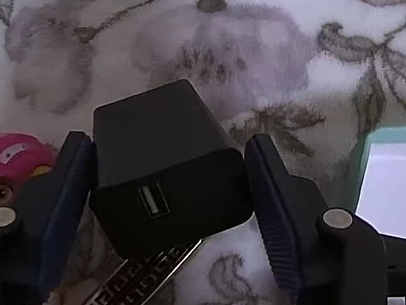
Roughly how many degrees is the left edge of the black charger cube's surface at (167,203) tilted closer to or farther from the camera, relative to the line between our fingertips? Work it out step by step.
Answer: Normal (right, down, forward): x=0.22, y=0.49, z=-0.84
Line between the fingertips: x=1.00, y=-0.01, z=0.10
Result: closer to the camera by 7°
